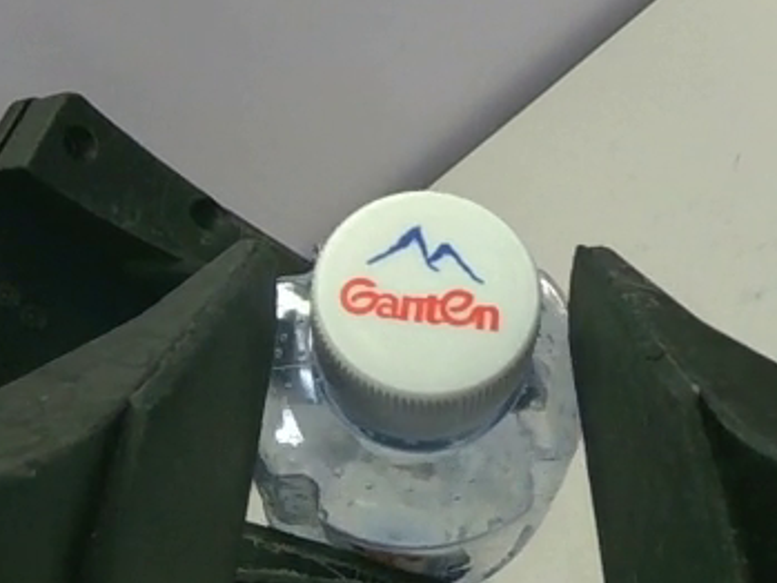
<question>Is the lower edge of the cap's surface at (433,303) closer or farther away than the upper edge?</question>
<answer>Closer</answer>
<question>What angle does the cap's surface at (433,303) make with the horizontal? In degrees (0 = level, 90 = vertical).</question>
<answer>21 degrees</answer>
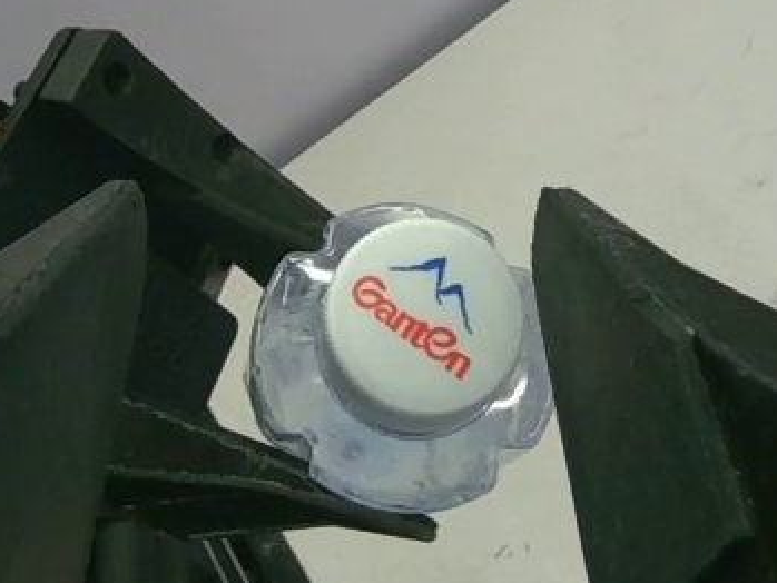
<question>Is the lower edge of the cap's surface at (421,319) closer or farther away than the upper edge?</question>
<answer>Closer</answer>
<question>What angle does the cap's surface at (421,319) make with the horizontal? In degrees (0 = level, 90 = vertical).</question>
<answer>27 degrees</answer>
